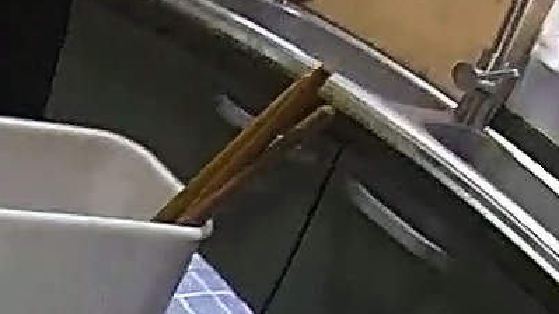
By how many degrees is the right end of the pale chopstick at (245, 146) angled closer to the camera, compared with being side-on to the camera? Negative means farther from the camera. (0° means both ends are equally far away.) 17
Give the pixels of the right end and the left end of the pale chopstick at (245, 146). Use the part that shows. (328, 70) and (161, 223)
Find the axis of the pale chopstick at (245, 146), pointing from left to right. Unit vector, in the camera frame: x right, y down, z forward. (0.73, -0.63, -0.26)
